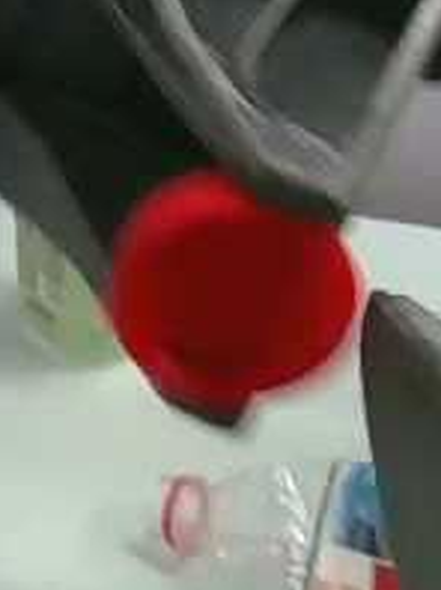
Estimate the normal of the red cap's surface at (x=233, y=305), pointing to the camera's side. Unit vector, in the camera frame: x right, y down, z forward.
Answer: [0.04, 0.38, -0.92]
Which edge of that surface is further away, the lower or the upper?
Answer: lower
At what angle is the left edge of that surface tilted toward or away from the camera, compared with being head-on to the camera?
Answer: 3 deg toward
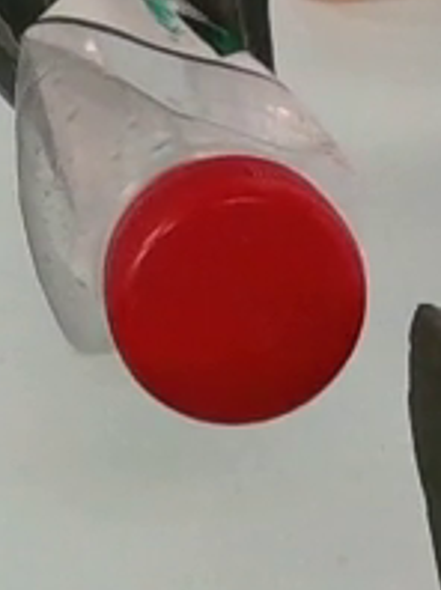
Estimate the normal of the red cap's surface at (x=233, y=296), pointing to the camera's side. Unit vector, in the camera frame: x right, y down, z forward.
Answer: [0.14, 0.24, -0.96]
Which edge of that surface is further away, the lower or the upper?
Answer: lower
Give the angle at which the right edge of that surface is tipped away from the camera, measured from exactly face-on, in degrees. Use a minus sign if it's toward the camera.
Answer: 9
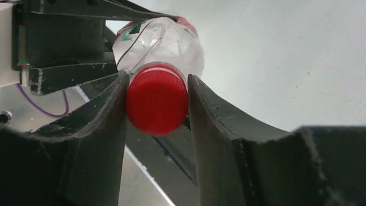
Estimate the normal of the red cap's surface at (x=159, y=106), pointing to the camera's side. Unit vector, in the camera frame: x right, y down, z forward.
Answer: [0.10, 0.28, -0.96]
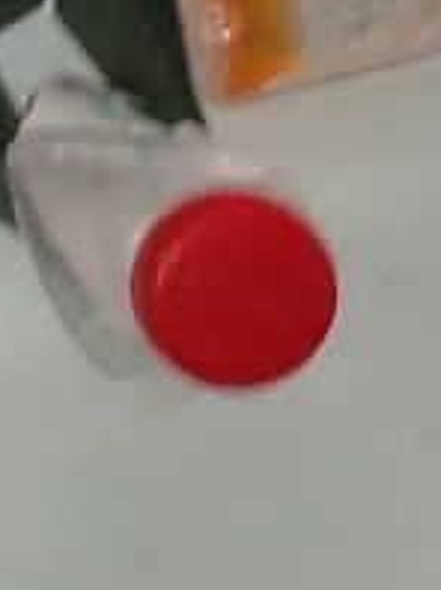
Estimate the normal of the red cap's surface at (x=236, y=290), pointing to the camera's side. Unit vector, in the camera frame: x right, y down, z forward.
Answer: [0.21, 0.07, -0.97]
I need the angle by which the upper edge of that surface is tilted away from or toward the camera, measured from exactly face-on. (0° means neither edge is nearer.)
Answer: 4 deg toward
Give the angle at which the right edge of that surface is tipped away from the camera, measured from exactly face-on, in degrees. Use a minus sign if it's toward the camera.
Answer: 13
